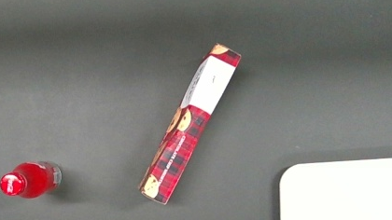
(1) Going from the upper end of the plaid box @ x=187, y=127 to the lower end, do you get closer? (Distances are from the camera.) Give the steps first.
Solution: Ends: lower x=151, y=199; upper x=226, y=47
Axis, upper to lower (right, down, forward): (-0.42, 0.88, -0.24)
Result: yes
